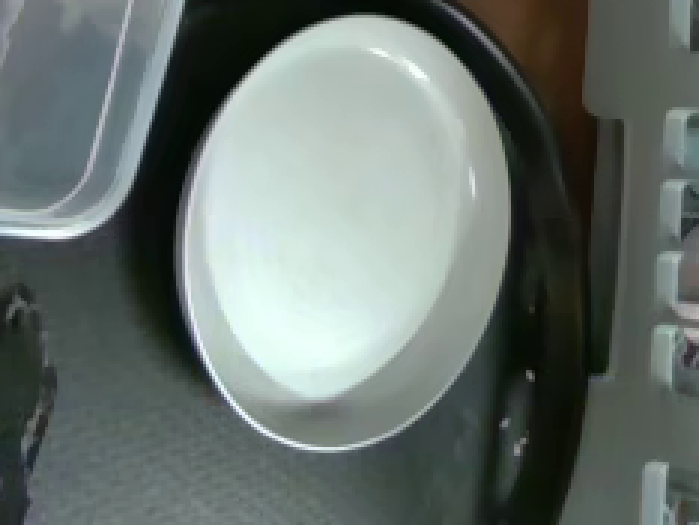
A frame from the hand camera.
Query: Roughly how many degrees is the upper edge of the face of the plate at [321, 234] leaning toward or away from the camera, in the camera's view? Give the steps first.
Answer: Normal (right, down, forward): [0.64, 0.12, -0.76]
Result: Toward the camera by 7°
